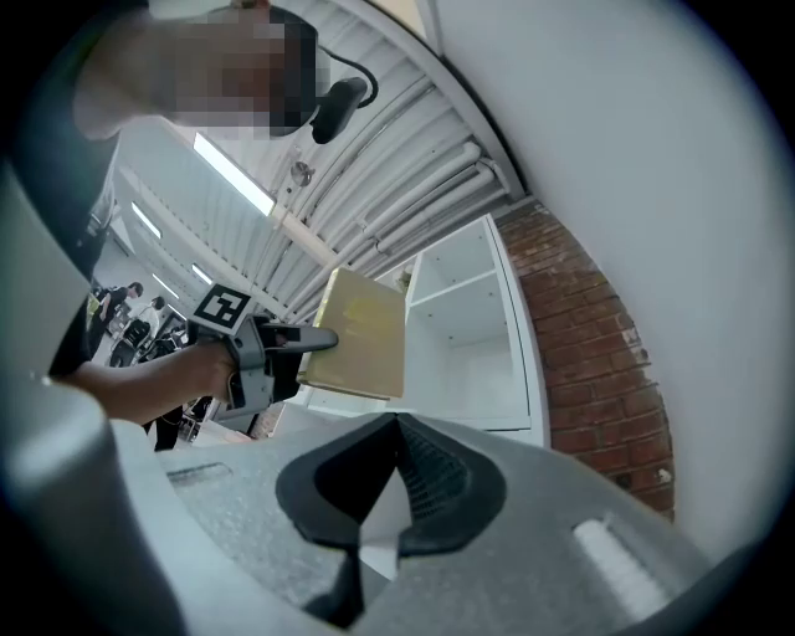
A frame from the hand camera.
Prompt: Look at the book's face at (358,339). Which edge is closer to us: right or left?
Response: The left edge.

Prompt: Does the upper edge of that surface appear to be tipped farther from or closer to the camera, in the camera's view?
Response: Farther from the camera.

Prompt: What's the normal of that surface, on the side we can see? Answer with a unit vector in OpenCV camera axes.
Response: [0.56, -0.40, -0.72]

